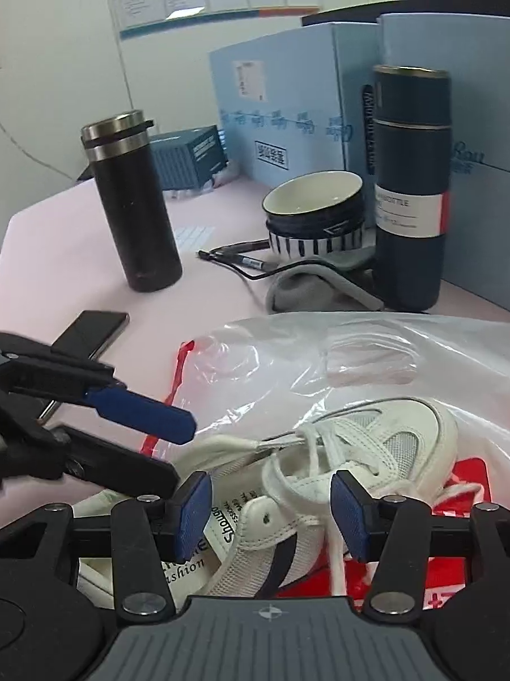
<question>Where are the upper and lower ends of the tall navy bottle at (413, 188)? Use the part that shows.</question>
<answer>(411, 66) and (406, 312)</answer>
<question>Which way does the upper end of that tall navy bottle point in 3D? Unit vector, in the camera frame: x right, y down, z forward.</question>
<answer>[-0.14, -0.78, -0.61]</answer>
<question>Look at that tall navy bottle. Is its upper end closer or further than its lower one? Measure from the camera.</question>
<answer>closer</answer>
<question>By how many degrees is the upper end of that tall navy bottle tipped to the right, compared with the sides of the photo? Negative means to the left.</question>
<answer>1</answer>
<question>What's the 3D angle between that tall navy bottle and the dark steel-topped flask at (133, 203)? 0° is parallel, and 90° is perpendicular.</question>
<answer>2 deg</answer>
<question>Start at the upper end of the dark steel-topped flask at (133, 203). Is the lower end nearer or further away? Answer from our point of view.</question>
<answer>further away</answer>
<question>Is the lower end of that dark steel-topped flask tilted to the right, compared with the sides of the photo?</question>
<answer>yes</answer>
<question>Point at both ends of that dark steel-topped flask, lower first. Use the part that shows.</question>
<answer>(160, 290) and (109, 117)</answer>
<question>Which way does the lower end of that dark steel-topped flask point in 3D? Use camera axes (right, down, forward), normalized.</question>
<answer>[0.16, 0.79, 0.59]</answer>
